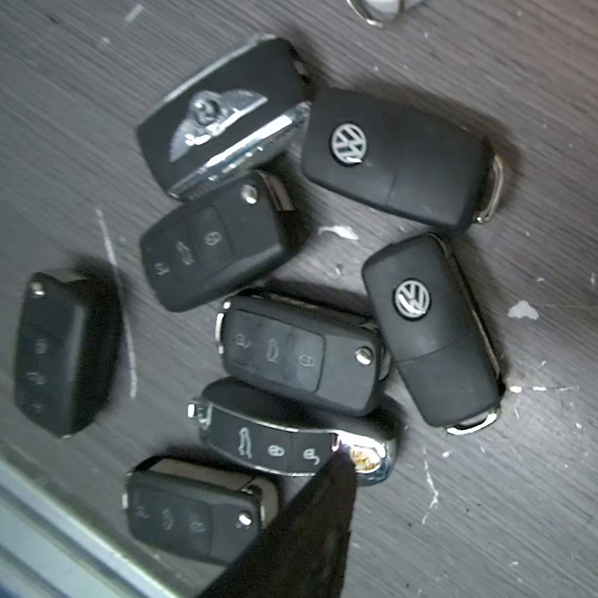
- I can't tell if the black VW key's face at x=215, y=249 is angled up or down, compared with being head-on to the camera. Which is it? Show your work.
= Normal (right, down, forward): (-0.61, 0.25, -0.75)
Result: Down
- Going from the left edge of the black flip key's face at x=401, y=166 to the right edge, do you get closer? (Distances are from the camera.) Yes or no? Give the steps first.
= Normal (right, down, forward): (-0.52, 0.24, -0.82)
Result: Yes
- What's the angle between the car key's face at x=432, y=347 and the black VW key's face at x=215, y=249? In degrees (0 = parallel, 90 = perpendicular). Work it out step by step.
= Normal (right, down, forward): (-0.54, 0.29, -0.79)
Other normal: (-0.61, 0.25, -0.75)
Result: 5 degrees
